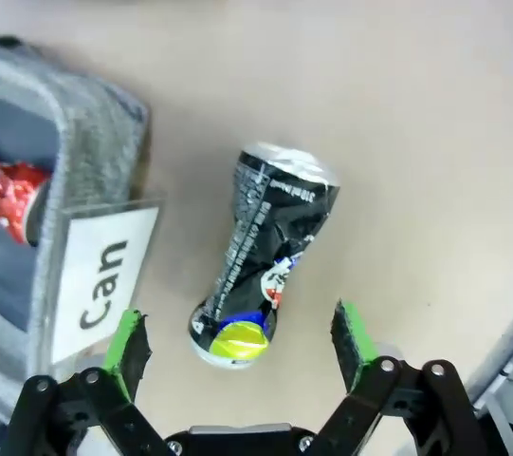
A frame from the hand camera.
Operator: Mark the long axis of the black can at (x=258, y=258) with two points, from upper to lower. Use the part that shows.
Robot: (x=295, y=148) and (x=219, y=366)
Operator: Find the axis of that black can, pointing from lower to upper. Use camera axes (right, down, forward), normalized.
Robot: [0.28, -0.87, -0.40]
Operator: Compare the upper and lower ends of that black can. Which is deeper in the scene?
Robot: Lower
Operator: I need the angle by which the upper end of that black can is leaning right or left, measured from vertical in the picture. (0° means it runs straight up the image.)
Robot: Right by 19°
